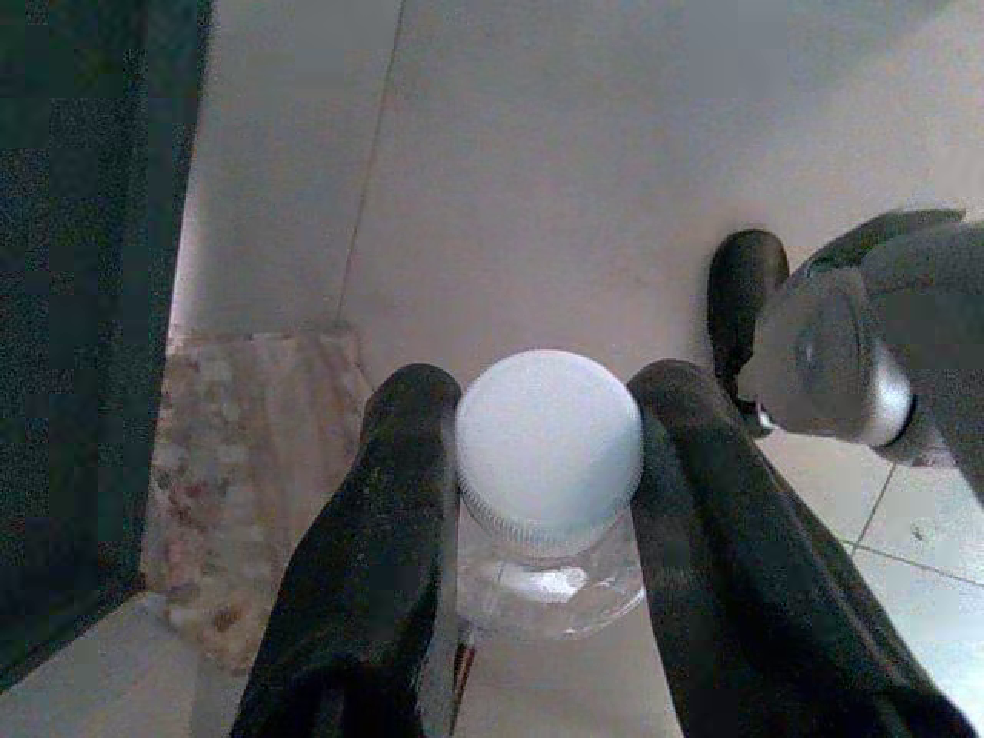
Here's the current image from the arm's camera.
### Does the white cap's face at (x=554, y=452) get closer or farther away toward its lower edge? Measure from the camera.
closer

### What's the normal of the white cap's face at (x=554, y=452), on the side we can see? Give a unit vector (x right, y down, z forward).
(0.01, -0.34, -0.94)

